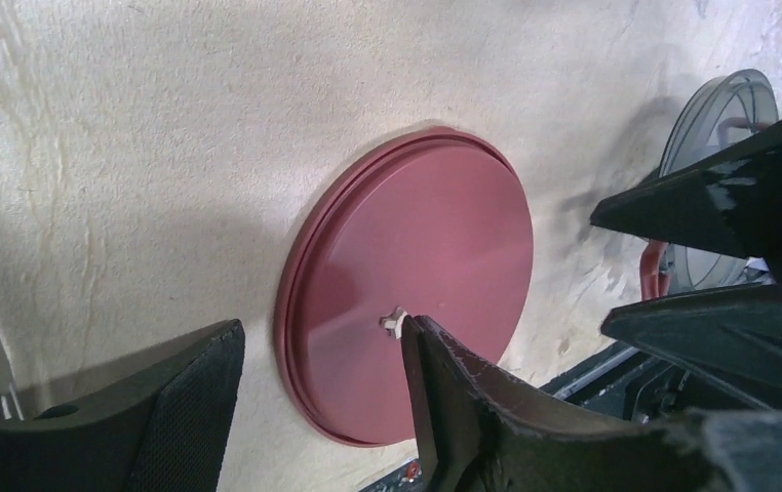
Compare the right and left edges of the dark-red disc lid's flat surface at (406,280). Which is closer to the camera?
left

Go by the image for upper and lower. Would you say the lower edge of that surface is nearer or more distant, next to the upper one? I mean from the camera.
more distant

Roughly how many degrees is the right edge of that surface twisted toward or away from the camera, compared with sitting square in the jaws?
34 degrees away

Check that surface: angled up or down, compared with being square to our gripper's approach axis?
up

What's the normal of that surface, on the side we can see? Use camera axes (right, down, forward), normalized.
x=0.63, y=0.26, z=-0.74

